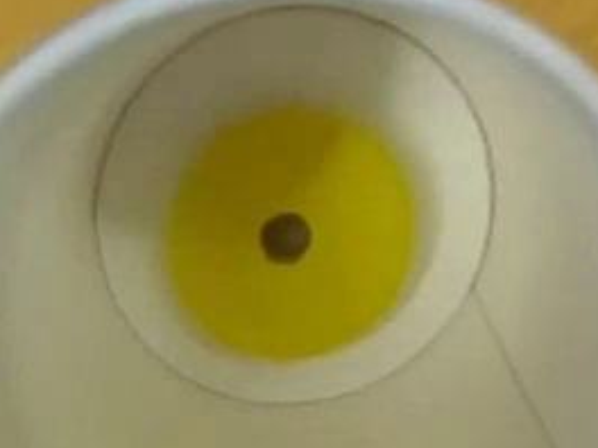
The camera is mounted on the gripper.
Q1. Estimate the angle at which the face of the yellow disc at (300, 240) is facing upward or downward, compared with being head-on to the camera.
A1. 12° downward.

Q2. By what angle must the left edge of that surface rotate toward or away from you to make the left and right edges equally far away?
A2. Turn it 5° toward me.

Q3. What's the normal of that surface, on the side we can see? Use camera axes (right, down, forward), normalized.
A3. [-0.09, 0.20, -0.97]

